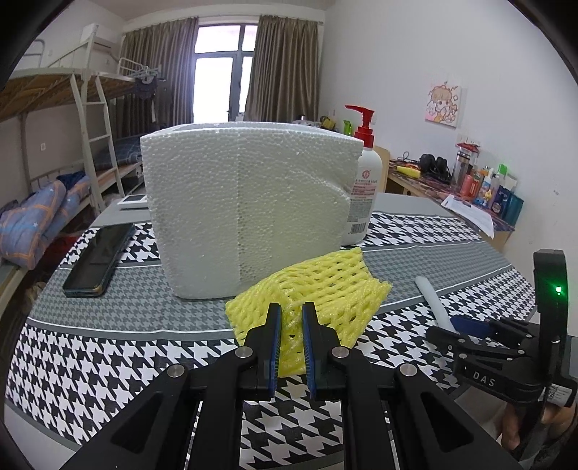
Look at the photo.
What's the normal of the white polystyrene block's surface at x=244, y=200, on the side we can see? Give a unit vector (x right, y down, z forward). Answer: x=0.27, y=0.52, z=-0.81
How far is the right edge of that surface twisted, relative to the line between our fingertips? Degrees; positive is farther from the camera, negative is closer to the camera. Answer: 16
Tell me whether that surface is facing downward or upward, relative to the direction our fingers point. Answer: down
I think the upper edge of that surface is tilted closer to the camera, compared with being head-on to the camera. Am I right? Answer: yes
